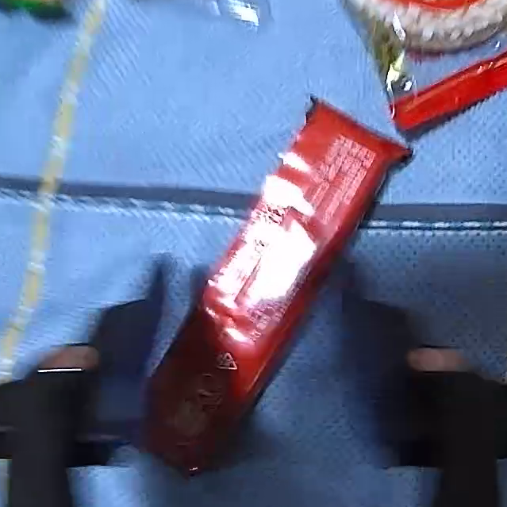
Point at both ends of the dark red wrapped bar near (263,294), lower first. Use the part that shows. (158,460) and (360,120)
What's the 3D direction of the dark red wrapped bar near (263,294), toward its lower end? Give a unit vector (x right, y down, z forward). x=-0.50, y=0.86, z=0.06
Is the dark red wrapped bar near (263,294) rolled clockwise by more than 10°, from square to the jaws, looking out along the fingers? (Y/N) Y
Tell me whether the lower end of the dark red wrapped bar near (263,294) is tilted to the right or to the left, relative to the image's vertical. to the left
